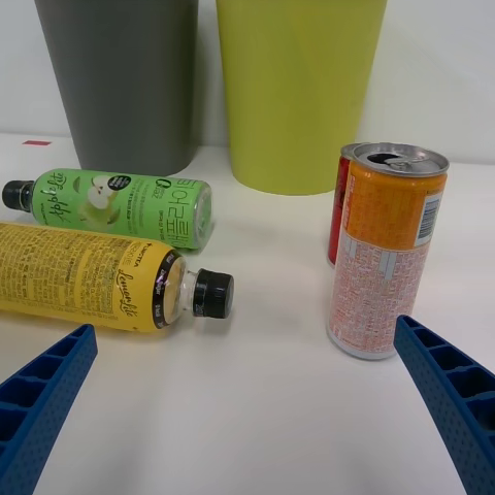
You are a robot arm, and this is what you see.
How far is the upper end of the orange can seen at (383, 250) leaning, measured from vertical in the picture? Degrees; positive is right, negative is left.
12
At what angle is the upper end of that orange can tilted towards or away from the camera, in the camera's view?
Towards the camera by 31 degrees.
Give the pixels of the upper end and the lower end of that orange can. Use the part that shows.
(405, 144) and (360, 357)
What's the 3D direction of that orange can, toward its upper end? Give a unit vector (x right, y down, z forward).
[0.03, -0.85, -0.52]
